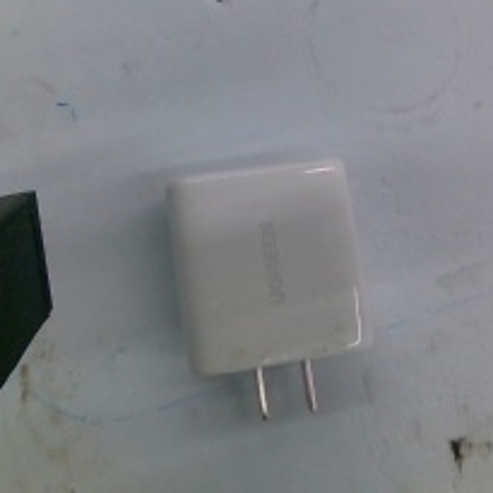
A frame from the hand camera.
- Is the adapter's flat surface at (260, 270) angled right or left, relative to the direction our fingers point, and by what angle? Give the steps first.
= Normal (right, down, forward): (0.08, -0.08, -0.99)
Fingers: (0.00, -0.38, 0.93)
Result: 5° right
